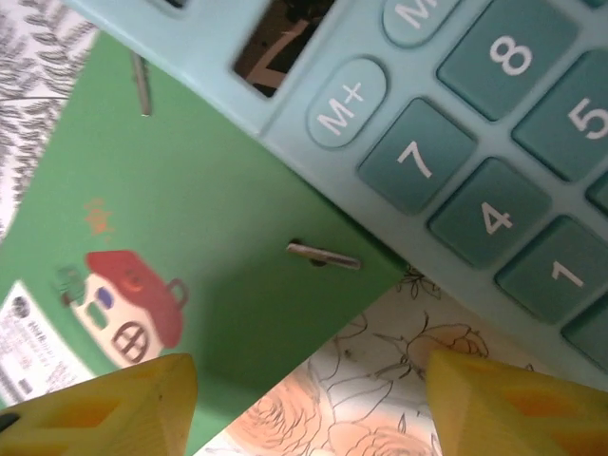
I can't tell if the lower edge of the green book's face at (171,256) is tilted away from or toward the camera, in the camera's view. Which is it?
away from the camera
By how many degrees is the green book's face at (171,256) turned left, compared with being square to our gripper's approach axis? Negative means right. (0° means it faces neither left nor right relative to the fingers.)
19
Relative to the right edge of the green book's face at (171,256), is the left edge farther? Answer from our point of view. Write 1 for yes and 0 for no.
1
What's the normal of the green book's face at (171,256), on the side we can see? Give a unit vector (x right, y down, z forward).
x=-0.31, y=0.18, z=-0.93
